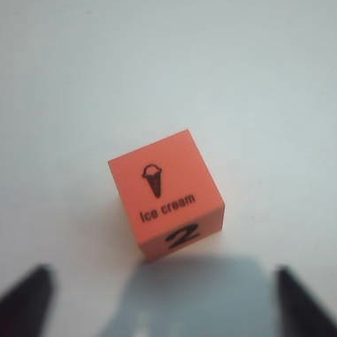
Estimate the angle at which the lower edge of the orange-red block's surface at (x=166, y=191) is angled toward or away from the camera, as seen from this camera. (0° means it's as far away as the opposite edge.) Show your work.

Normal (right, down, forward): (-0.09, -0.39, -0.92)
Result: 20 deg toward.

